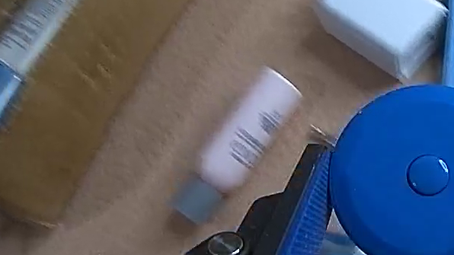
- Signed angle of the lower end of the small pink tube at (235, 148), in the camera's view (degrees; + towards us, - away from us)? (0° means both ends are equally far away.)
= -2
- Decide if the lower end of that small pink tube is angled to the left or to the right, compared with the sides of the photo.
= Left.
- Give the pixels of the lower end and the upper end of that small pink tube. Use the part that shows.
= (184, 217) and (288, 80)
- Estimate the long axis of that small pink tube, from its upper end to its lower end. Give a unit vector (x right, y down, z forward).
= x=-0.62, y=0.78, z=0.01
